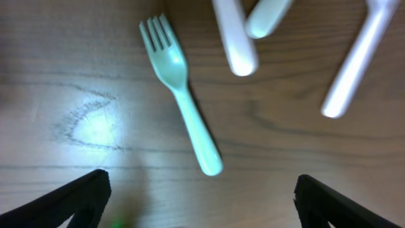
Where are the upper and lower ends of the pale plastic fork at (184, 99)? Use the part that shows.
(151, 17) and (215, 175)
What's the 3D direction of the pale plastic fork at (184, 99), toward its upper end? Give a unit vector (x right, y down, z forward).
x=-0.32, y=-0.84, z=-0.45
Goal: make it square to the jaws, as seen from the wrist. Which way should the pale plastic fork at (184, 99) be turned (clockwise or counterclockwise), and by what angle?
turn it 19 degrees clockwise
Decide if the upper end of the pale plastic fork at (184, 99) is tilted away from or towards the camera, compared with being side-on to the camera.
towards
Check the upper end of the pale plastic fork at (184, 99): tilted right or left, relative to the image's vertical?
left
